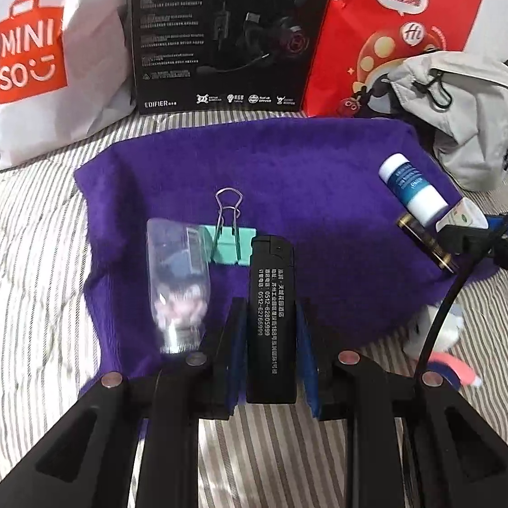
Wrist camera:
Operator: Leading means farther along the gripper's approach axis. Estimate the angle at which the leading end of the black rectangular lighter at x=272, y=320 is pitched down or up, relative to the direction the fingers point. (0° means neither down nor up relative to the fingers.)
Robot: 45° up.
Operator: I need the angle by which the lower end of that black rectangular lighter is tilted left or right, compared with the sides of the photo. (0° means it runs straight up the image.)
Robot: 2° left.
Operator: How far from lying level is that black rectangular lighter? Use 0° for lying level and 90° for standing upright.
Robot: 4°.
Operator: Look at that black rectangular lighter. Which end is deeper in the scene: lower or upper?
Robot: Upper.
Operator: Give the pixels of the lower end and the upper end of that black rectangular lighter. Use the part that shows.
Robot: x=269, y=404 and x=274, y=234
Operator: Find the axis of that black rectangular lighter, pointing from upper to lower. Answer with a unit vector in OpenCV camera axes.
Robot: x=-0.06, y=0.90, z=-0.44
